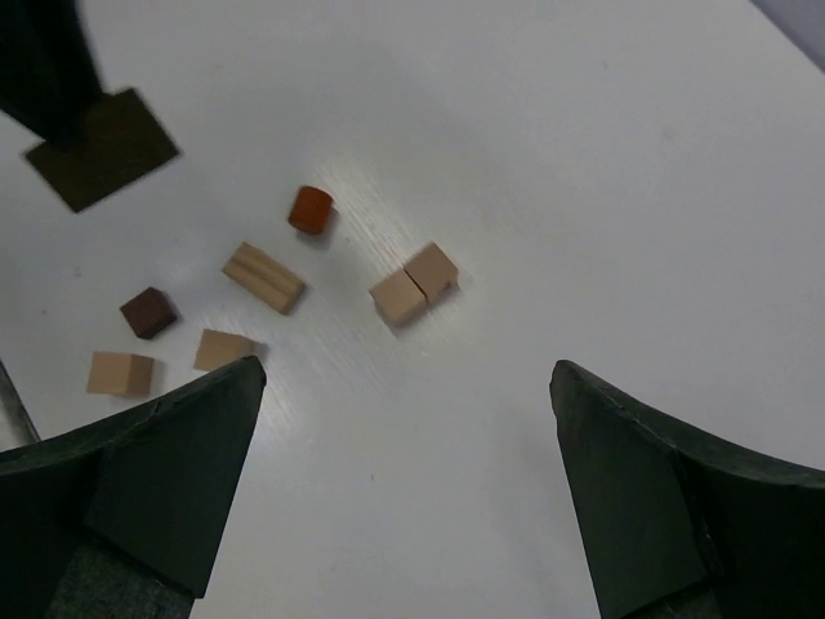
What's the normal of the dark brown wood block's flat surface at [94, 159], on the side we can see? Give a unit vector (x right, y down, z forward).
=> (-0.18, 0.52, -0.83)
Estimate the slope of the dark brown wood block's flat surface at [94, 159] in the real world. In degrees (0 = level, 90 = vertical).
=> 44°
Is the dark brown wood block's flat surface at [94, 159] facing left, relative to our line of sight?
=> yep
